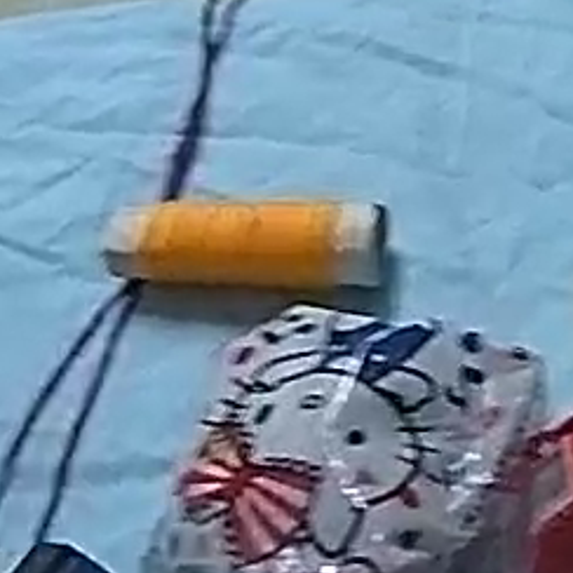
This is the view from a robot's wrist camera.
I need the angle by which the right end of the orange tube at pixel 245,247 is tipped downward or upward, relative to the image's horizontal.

1 deg down

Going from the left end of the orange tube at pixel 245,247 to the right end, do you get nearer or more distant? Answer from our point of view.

nearer

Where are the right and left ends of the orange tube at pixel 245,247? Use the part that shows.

386,248 and 104,245

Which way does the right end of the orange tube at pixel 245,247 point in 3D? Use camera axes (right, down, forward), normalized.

[0.95, 0.01, -0.32]

